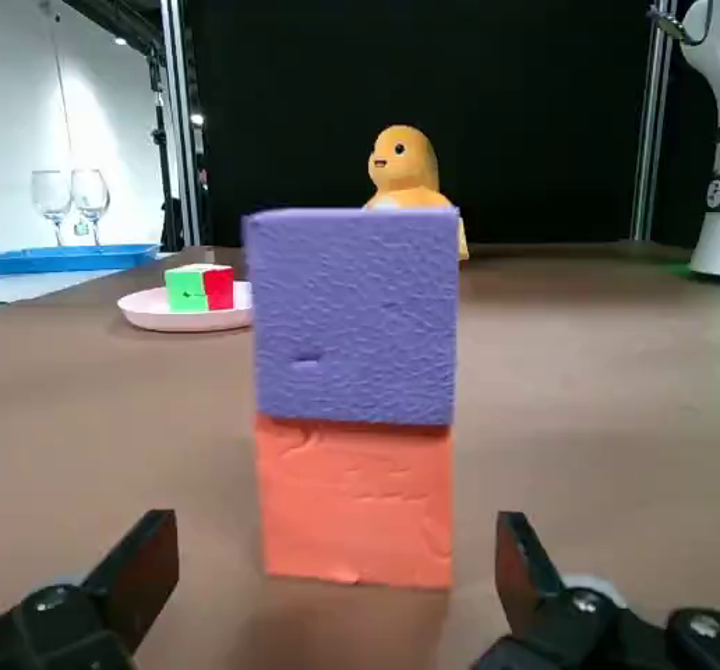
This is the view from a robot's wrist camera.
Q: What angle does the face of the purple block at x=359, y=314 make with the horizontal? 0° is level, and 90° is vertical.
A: 90°
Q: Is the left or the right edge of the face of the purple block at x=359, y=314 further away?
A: Left
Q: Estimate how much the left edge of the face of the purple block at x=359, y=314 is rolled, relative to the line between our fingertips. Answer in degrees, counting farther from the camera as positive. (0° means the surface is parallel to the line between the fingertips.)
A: 9
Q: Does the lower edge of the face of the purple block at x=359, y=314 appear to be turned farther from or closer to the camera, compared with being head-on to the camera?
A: Farther
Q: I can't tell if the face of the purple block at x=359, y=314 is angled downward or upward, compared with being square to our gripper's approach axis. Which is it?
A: Down
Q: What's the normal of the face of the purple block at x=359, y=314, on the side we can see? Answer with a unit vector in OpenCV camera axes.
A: [-0.18, 0.25, -0.95]
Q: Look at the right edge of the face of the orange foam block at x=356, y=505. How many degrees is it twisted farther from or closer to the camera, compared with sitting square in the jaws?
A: Closer by 8°
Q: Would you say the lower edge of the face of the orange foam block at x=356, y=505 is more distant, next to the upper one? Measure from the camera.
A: Yes
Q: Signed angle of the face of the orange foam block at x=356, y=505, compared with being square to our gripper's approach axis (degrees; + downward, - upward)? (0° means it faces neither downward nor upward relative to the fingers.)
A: 9
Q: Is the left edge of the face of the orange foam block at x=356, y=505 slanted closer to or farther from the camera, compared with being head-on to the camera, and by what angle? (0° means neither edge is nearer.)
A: Farther by 12°
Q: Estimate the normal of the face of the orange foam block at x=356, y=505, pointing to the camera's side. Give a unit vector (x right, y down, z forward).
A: [-0.17, 0.26, -0.95]
